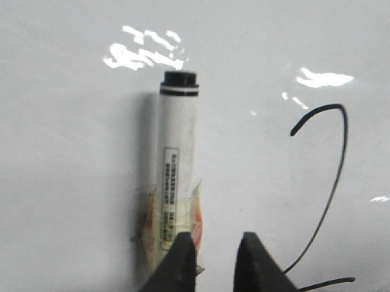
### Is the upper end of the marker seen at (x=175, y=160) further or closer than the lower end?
Closer

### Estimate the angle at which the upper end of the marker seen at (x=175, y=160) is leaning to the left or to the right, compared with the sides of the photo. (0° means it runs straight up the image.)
1 deg to the right

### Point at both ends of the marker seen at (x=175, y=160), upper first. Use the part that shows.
(x=177, y=70) and (x=174, y=250)

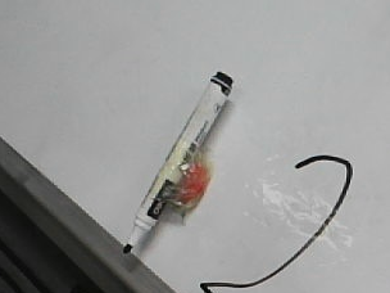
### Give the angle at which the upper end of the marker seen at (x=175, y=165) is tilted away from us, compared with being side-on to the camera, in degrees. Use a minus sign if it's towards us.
1

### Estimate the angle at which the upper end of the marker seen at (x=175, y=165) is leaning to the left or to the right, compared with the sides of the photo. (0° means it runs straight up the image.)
30 deg to the right

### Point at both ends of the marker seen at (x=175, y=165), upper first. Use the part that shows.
(x=227, y=75) and (x=125, y=253)

